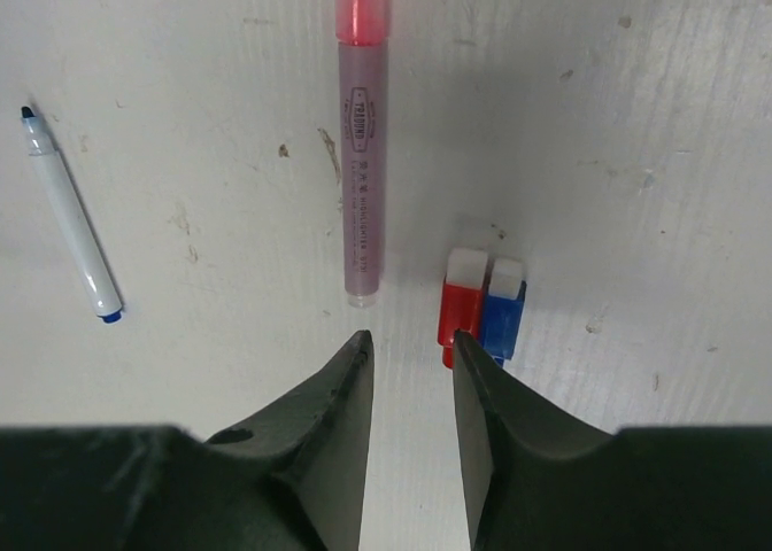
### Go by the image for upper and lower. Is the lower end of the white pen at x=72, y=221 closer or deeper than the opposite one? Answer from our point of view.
Deeper

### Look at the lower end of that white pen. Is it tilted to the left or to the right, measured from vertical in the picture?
Right

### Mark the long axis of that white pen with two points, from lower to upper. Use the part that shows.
x=113, y=322 and x=25, y=107

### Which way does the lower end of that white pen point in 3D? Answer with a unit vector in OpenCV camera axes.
x=0.05, y=0.86, z=0.50

